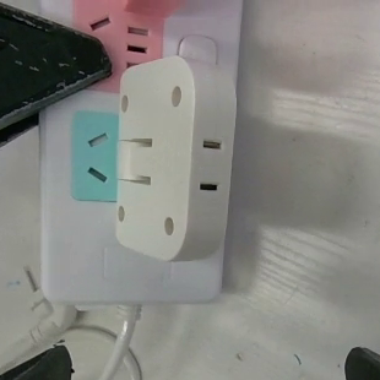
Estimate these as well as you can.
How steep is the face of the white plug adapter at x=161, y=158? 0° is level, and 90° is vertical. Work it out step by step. Normal (right, down, forward): (-0.83, -0.03, -0.56)
Up: (-0.59, -0.04, -0.81)
Result: 19 degrees.
